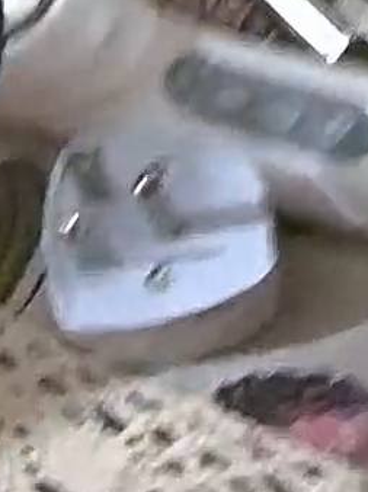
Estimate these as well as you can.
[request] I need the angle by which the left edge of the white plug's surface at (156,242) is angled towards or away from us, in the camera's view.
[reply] away by 10°
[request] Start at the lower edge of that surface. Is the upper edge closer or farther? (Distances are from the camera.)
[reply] farther
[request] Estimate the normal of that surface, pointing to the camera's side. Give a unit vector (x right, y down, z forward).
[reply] (-0.14, -0.40, -0.91)
